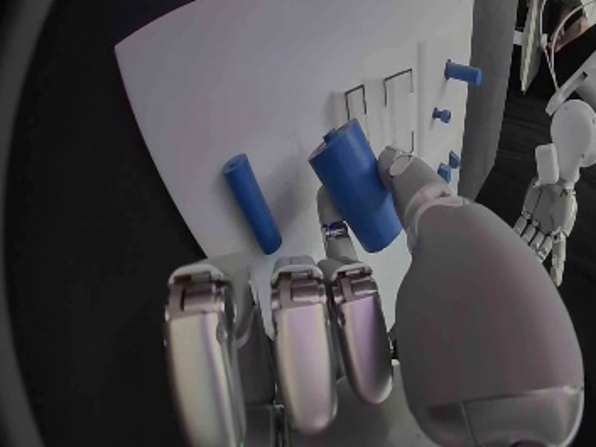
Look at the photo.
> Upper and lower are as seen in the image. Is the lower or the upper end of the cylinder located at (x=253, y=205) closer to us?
Upper
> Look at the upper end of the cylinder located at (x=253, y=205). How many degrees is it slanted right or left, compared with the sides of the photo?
26 degrees left
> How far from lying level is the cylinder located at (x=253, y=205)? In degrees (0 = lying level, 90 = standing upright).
2 degrees
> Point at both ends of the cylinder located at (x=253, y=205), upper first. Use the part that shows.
(x=232, y=159) and (x=276, y=249)
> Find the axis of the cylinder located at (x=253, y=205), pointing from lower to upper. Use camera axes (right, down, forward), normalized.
x=-0.38, y=-0.71, z=-0.59
